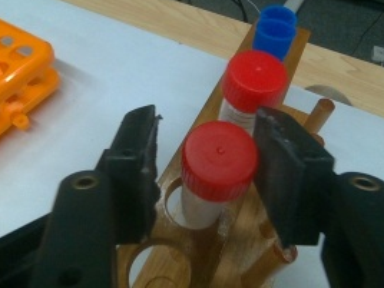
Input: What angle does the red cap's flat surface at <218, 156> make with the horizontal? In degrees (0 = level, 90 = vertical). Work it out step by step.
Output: Normal (right, down, forward): [0.05, -0.46, -0.89]
Up: [0.06, -0.55, -0.83]
Result: 6°
